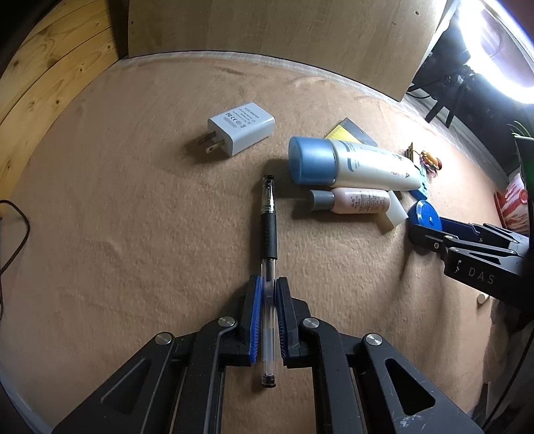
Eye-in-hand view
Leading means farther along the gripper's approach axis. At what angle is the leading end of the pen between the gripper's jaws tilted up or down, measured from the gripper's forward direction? 54° up
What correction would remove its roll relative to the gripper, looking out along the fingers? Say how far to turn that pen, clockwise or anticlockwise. 0°
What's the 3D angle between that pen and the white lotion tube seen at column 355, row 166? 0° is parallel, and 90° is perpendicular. 85°
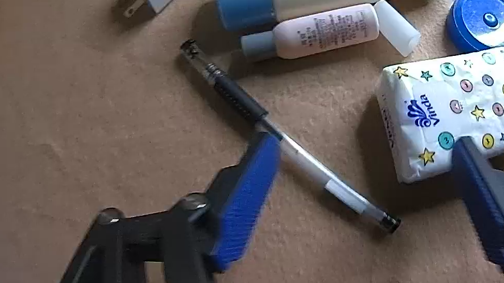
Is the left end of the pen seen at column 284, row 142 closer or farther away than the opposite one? farther away
